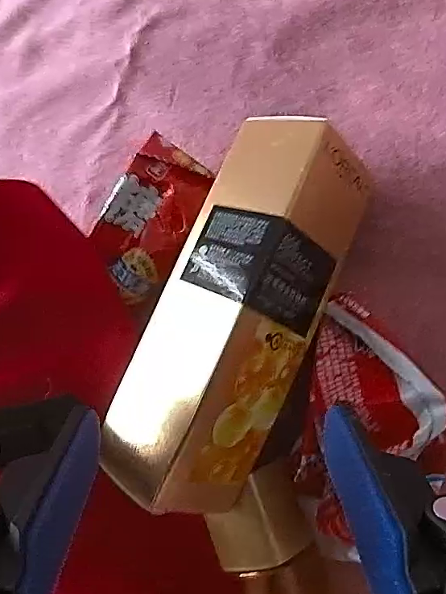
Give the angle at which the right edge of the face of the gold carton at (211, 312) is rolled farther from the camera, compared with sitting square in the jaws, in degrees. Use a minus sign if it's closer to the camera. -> -35
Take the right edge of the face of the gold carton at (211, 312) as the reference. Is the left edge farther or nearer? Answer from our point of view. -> farther
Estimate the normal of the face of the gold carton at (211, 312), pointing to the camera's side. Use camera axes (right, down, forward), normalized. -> x=-0.56, y=-0.31, z=-0.77
